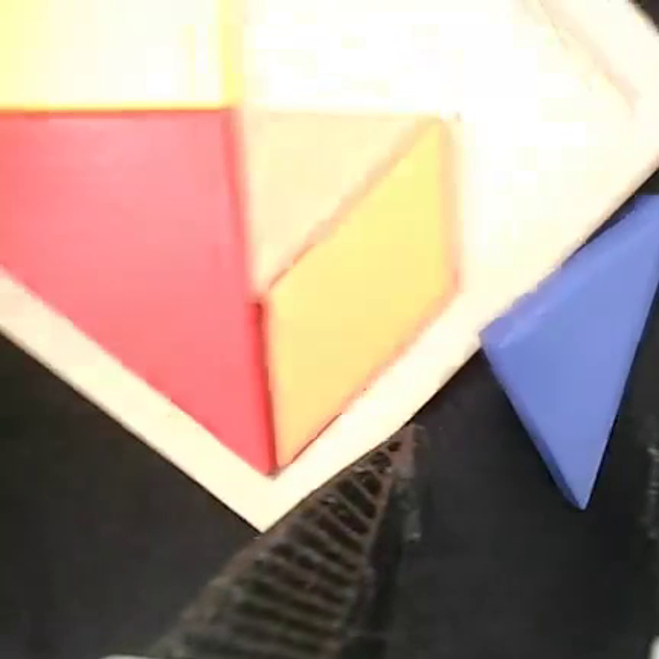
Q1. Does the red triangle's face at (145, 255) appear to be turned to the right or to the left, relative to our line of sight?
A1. to the left

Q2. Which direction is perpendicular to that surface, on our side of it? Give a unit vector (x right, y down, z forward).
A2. [-0.15, 0.16, -0.98]

